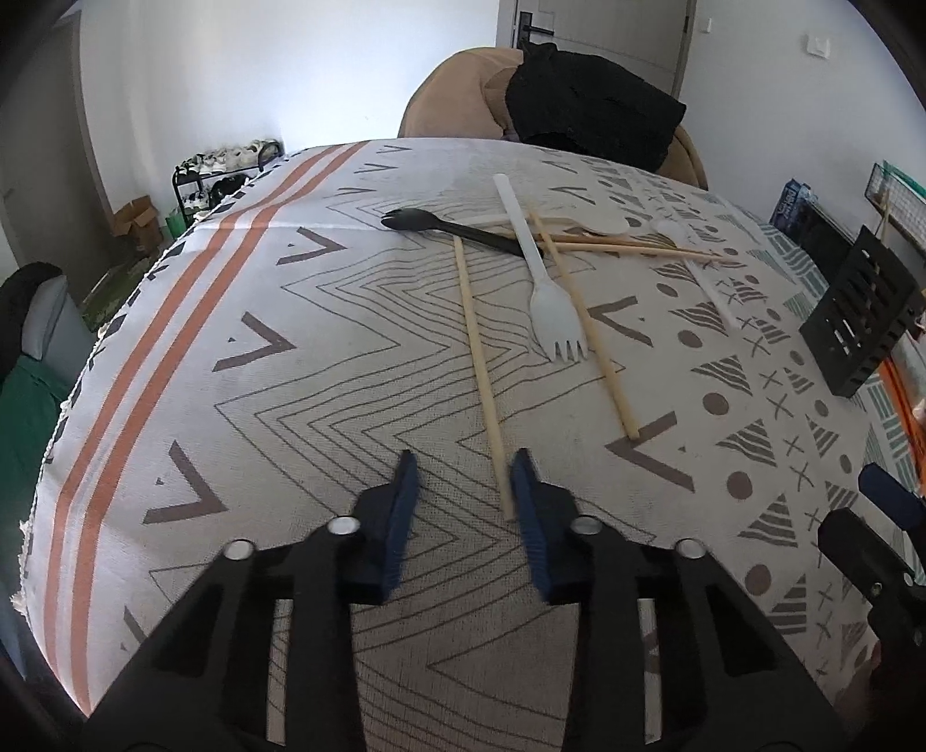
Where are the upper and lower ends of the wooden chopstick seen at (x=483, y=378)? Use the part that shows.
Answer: (x=454, y=236) and (x=509, y=520)
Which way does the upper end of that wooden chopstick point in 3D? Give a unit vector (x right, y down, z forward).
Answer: [-0.12, -0.80, 0.59]
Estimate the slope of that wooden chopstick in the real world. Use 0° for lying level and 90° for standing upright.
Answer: 1°
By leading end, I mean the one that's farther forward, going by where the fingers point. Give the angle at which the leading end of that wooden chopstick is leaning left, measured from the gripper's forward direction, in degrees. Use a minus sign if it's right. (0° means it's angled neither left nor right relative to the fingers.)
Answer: 9
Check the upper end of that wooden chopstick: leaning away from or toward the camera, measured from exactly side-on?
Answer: Away from the camera
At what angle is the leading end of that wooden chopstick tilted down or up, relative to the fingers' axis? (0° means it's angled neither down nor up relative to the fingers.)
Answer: 37° up
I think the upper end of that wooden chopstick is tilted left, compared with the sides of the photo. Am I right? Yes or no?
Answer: Yes
